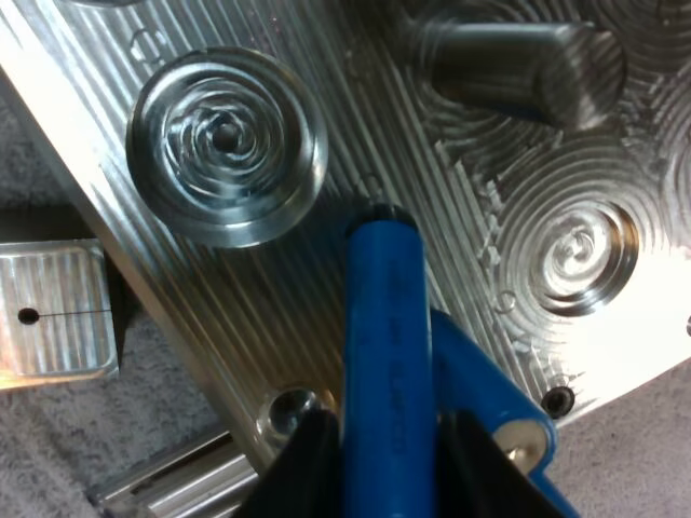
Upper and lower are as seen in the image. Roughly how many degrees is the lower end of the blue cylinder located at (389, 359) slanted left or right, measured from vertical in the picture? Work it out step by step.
Ends: lower (394, 517); upper (385, 213)
Result: Right by 2 degrees
